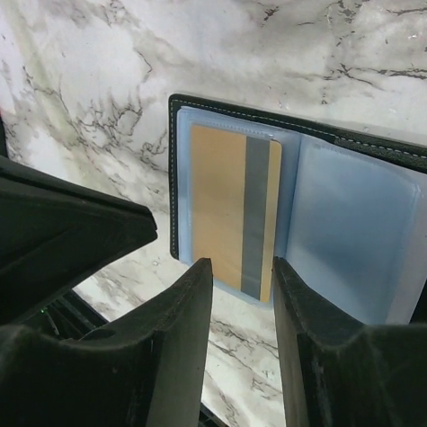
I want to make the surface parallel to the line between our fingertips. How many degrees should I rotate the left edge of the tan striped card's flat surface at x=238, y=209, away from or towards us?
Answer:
Turn it 33° towards us.
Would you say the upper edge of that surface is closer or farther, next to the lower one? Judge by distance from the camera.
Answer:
Closer.
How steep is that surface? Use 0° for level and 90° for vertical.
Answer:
3°.
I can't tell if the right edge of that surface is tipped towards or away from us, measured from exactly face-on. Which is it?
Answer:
Towards us.
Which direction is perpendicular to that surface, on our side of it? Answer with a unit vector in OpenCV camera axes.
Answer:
[-0.64, 0.31, -0.71]
